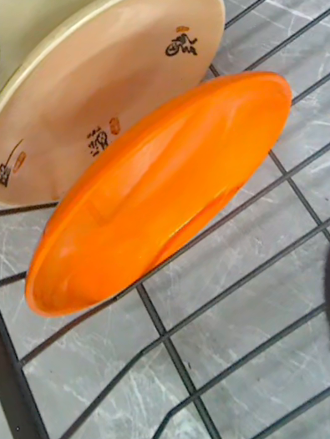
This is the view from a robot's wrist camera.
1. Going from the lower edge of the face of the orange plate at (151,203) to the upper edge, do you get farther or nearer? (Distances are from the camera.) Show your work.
Normal (right, down, forward): [0.57, 0.73, -0.39]
Result: nearer
